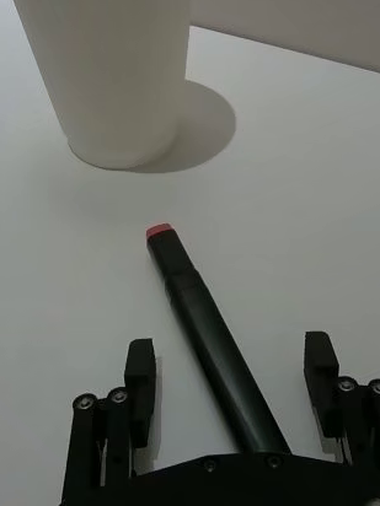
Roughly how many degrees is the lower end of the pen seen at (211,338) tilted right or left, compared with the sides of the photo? Right by 26°
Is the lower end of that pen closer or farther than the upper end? Closer
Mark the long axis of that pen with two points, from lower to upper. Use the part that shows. (272,463) and (156,225)
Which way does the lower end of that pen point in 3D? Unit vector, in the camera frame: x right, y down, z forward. (0.38, 0.73, -0.57)
